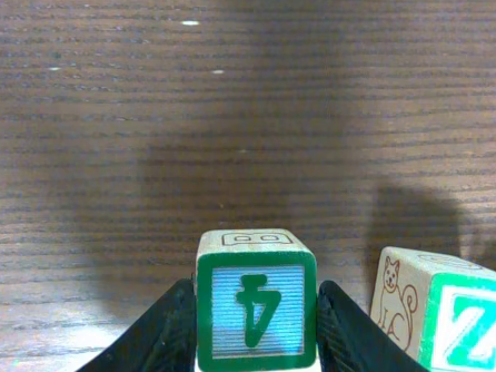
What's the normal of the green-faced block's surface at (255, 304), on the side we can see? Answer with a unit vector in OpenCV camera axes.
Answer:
[0.05, 0.03, -1.00]
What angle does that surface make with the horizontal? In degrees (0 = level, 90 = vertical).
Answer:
2°.
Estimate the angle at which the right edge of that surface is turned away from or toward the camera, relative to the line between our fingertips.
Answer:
4° away.
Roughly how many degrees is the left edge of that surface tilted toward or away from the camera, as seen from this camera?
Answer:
4° toward.
